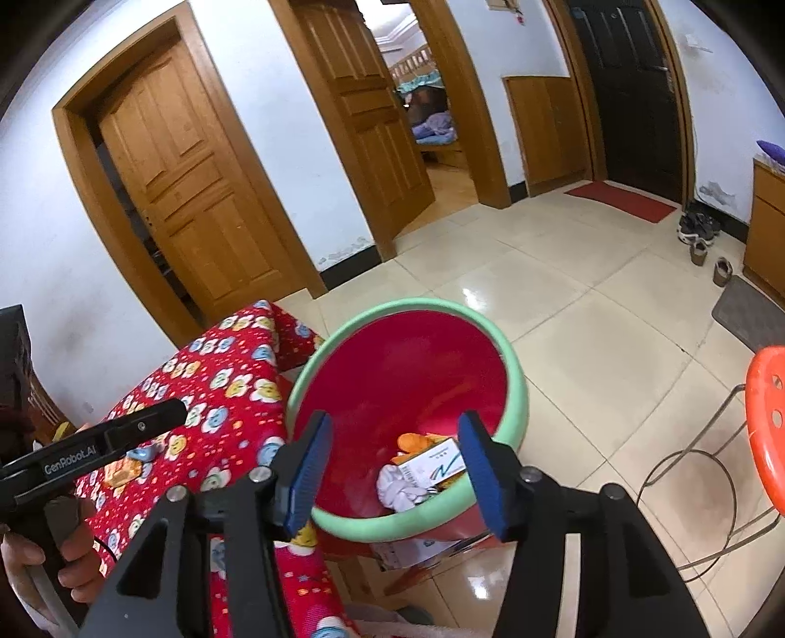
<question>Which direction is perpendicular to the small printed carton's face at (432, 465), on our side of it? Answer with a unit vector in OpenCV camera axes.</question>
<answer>(-0.24, -0.26, -0.93)</answer>
